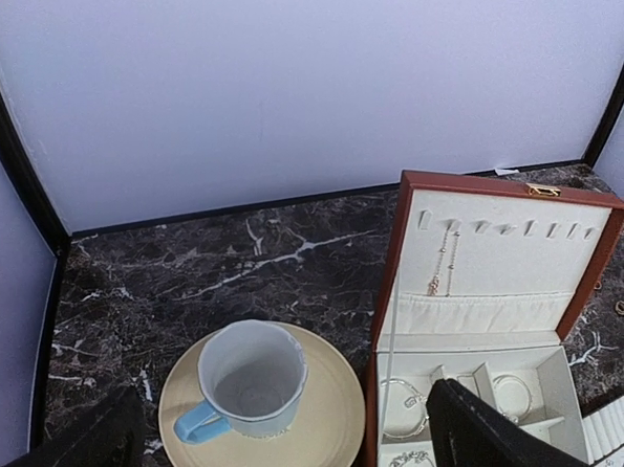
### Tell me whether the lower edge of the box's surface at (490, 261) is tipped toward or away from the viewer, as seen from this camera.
Away from the viewer.

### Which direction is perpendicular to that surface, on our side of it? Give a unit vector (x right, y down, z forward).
x=-0.03, y=0.51, z=-0.86

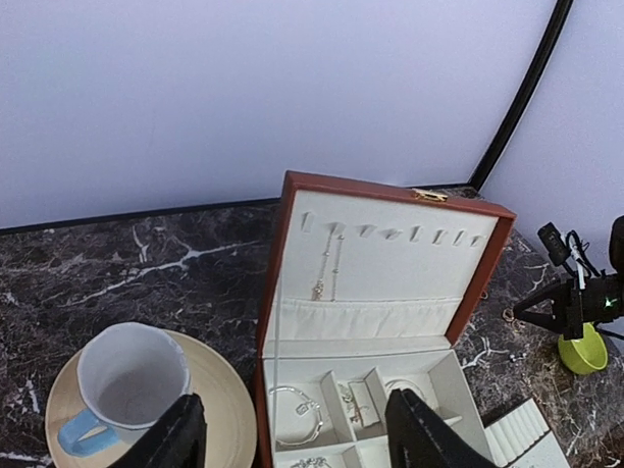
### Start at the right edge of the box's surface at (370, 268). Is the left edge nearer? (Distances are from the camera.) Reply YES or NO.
YES

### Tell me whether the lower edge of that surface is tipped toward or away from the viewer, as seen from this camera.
Away from the viewer.

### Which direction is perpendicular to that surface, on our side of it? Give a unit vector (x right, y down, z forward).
x=0.24, y=0.46, z=-0.86

